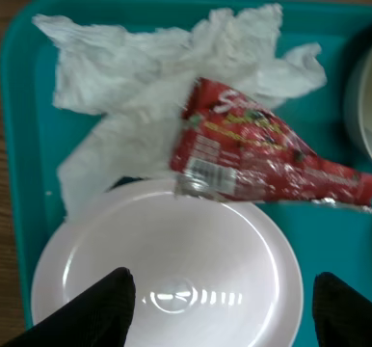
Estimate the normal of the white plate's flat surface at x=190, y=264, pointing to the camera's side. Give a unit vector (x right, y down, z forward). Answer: (-0.03, 0.16, -0.99)
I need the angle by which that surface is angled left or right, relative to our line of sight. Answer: 1° left
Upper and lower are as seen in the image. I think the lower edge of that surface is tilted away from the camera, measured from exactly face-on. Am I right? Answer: Yes
